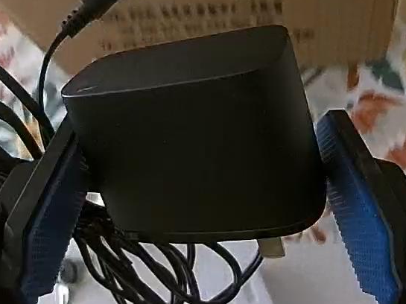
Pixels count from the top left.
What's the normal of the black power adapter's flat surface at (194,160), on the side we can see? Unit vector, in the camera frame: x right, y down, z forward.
x=-0.23, y=0.46, z=-0.86

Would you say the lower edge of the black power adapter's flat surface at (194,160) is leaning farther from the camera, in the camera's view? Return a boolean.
true

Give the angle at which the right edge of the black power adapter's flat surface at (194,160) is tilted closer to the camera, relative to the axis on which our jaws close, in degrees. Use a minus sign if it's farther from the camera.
13

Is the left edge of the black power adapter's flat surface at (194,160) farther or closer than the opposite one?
farther

